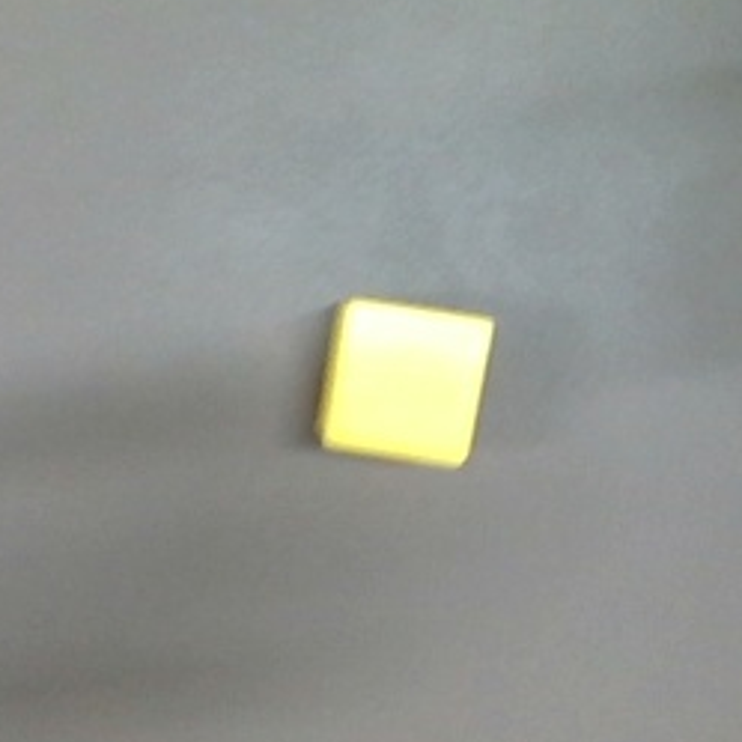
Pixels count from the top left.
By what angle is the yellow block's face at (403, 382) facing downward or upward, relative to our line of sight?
down by 2 degrees

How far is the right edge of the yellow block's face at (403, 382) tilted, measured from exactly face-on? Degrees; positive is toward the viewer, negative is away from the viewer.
-8

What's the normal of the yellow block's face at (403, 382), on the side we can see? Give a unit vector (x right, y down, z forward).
[0.11, 0.03, -0.99]

